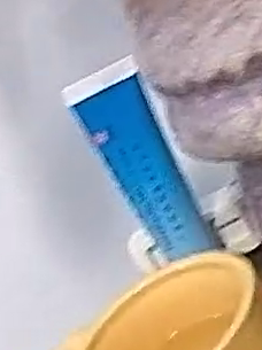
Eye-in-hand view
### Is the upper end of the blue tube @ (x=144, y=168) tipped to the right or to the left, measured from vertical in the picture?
To the left.

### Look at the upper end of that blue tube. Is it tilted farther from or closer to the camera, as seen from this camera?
Closer to the camera.

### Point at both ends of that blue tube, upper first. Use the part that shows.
(x=93, y=69) and (x=199, y=265)

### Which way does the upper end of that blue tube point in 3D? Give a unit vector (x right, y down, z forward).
[-0.50, -0.82, -0.26]

